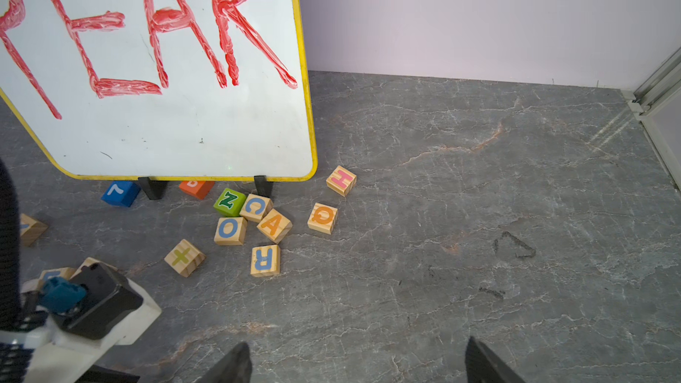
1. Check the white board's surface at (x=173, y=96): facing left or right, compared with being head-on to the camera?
Left.
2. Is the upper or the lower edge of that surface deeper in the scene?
Lower.
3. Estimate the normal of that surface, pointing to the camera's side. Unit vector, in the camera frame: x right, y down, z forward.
[-0.08, 0.52, -0.85]
